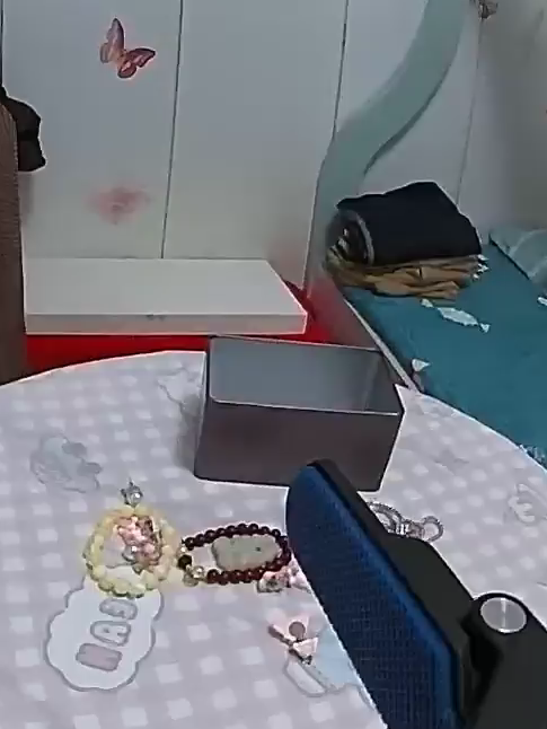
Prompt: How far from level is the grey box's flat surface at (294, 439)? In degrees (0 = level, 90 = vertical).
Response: 89 degrees

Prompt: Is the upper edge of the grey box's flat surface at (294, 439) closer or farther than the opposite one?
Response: closer

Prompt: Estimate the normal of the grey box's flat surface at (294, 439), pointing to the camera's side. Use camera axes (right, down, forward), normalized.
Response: [0.08, 0.49, -0.87]

